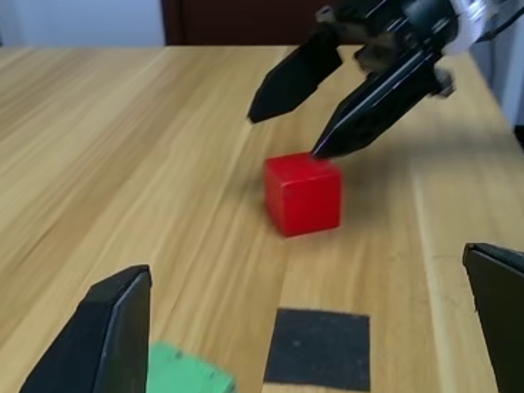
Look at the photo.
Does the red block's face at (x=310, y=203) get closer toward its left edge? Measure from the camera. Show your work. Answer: Normal (right, down, forward): x=0.35, y=0.40, z=-0.85
Result: Yep
